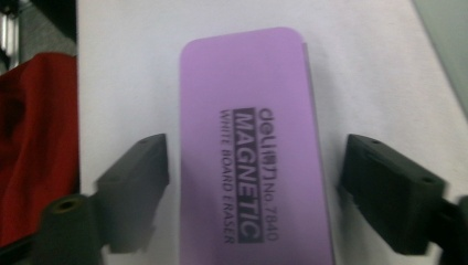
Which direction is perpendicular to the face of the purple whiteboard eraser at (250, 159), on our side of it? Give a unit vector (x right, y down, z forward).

(-0.18, -0.21, -0.96)

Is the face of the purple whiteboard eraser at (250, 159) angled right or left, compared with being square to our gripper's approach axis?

left

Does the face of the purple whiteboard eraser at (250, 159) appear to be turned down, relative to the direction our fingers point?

no

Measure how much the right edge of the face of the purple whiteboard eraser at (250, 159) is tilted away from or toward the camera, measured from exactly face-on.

toward by 7°

